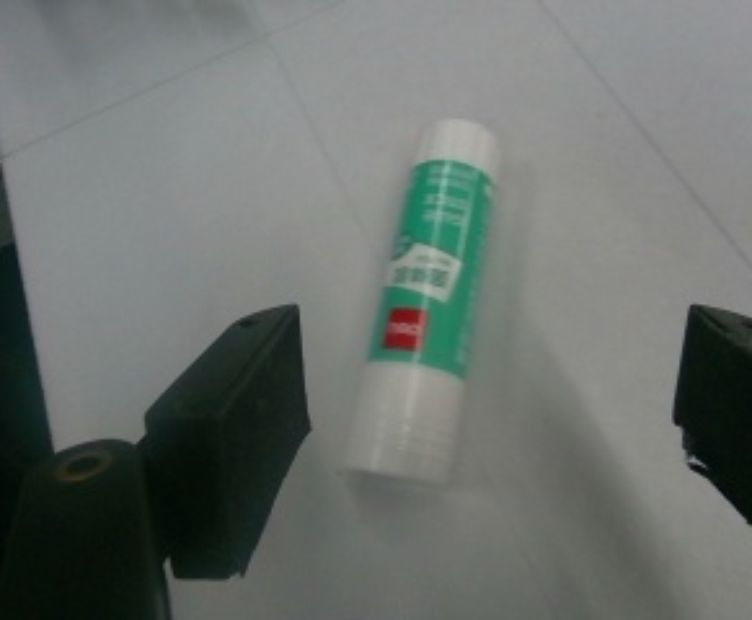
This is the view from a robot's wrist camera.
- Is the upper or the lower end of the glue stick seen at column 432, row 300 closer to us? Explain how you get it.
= Ends: upper column 467, row 121; lower column 397, row 477
Axis, lower to upper (right, down, forward): x=0.21, y=-0.94, z=0.28
Result: lower
